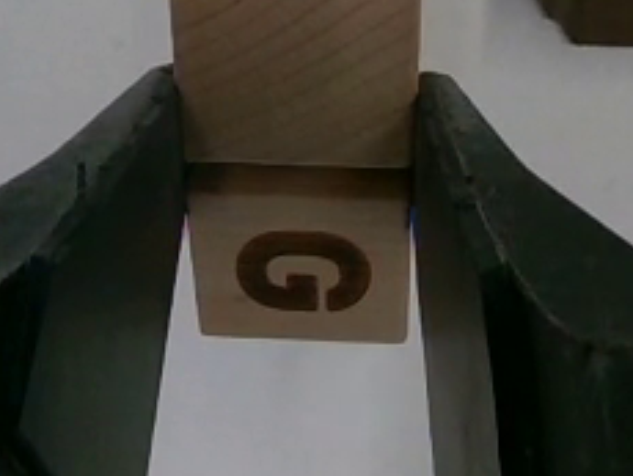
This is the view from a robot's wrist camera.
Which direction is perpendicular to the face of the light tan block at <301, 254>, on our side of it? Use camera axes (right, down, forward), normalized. [-0.07, 0.66, -0.75]
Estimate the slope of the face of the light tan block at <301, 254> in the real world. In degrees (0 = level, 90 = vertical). 9 deg
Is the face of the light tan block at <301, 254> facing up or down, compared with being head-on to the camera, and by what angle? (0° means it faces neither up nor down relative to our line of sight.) Down by 42 deg
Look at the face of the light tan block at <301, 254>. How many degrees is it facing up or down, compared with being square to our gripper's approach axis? Up by 23 deg
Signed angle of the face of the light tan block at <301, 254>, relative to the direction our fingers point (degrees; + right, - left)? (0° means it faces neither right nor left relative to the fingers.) -3
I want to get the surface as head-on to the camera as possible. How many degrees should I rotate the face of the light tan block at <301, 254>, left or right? Turn it right by 6 deg
